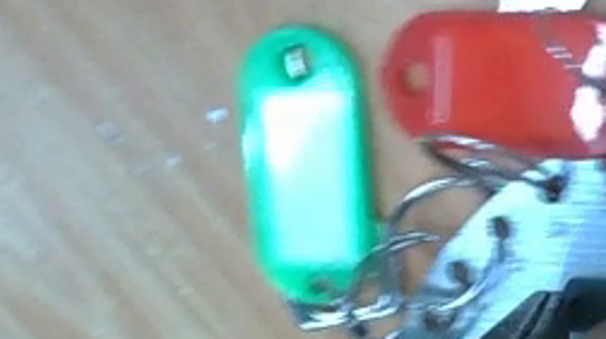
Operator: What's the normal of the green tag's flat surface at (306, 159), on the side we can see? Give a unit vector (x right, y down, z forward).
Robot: (-0.57, 0.21, -0.80)
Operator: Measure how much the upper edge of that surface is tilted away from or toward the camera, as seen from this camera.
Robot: 14 deg toward.
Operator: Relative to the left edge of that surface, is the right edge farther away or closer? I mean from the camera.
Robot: Closer.
